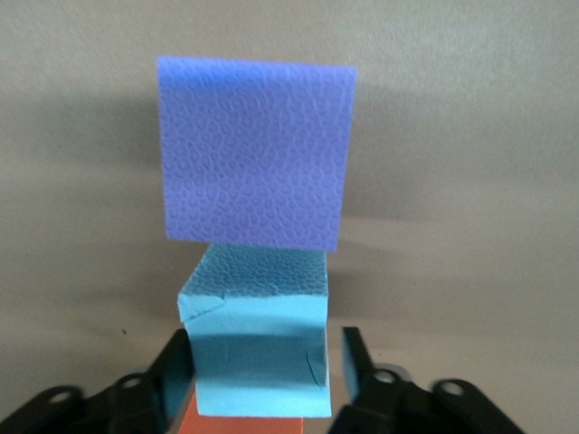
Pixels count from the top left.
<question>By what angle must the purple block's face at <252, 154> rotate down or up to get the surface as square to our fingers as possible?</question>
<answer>turn it up by 13 degrees</answer>
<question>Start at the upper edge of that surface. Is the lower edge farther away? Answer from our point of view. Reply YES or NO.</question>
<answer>YES</answer>
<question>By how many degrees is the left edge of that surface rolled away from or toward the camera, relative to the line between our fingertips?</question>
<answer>away by 4 degrees</answer>
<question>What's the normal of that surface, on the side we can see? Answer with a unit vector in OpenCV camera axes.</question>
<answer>x=-0.06, y=0.33, z=-0.94</answer>
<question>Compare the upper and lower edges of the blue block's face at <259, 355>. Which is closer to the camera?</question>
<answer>upper</answer>
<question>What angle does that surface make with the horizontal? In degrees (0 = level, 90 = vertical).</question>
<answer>2 degrees</answer>
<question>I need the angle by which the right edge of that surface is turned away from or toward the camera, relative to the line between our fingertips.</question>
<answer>toward by 5 degrees</answer>
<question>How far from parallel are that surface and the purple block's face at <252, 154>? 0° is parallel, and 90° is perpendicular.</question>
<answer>1 degree</answer>
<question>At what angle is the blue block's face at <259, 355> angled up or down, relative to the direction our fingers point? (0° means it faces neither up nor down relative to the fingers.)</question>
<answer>down by 13 degrees</answer>
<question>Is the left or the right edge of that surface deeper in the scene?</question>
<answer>left</answer>
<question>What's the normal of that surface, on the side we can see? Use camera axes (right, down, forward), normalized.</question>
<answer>x=-0.08, y=0.33, z=-0.94</answer>
